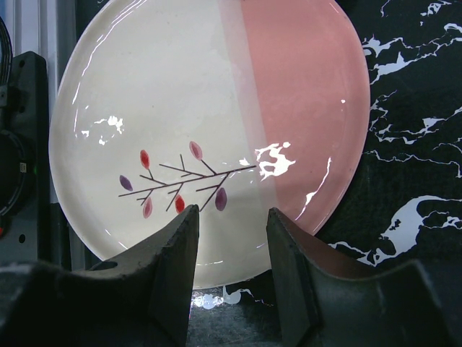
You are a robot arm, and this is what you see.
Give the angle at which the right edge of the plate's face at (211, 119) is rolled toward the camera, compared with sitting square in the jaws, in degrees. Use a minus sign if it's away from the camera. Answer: 16
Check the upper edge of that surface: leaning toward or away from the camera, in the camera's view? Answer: Away
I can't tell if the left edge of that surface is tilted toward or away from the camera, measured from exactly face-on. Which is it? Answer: Away
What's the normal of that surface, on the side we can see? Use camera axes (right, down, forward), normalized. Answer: (-0.30, -0.14, -0.94)
